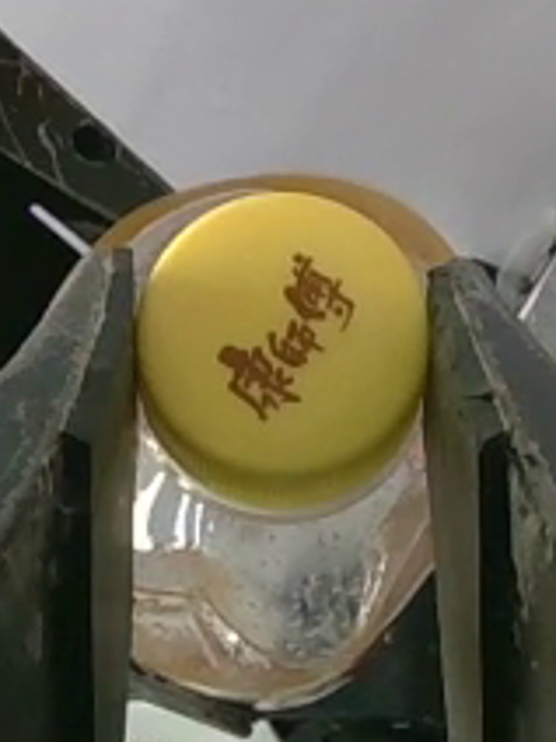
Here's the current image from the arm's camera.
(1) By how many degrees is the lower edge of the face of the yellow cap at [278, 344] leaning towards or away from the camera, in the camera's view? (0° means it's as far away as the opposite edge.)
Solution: 7° towards the camera
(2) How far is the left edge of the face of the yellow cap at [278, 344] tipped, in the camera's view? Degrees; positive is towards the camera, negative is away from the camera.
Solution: 1
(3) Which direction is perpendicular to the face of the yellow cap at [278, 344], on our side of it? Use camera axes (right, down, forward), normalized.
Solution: x=0.02, y=-0.10, z=-0.99
